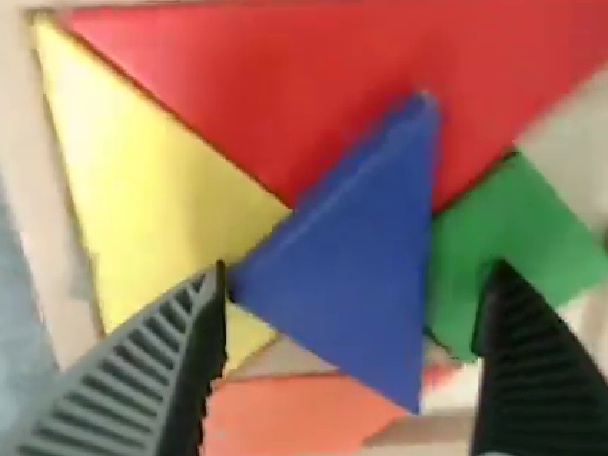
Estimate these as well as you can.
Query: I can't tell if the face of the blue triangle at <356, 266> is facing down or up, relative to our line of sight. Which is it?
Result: down
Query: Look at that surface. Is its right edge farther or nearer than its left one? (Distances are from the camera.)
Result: farther
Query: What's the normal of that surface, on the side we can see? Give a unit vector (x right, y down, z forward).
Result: (0.09, 0.54, -0.84)
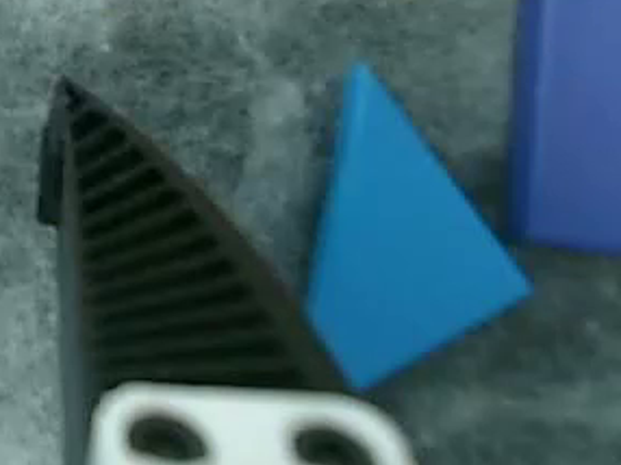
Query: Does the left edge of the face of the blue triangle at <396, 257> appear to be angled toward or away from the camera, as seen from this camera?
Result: toward the camera
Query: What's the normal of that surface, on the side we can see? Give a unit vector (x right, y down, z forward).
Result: (0.12, 0.07, -0.99)
